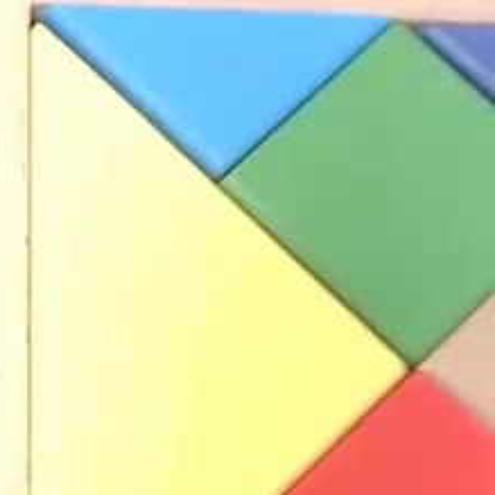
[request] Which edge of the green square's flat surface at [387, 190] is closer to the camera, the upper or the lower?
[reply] lower
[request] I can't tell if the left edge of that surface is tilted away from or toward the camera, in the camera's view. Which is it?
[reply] toward
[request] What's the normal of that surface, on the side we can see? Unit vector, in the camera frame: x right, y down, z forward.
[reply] x=0.29, y=-0.32, z=-0.90
